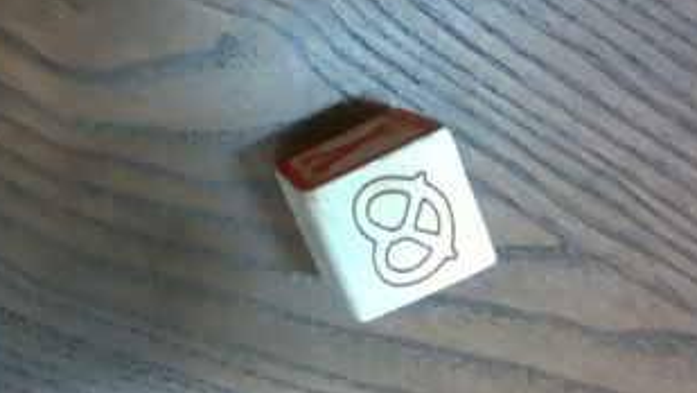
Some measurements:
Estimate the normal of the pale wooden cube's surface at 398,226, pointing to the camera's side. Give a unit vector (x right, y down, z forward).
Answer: [0.28, 0.21, -0.94]
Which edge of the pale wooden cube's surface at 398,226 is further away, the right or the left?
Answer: the right edge
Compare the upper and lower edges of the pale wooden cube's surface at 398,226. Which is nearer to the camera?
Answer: the upper edge
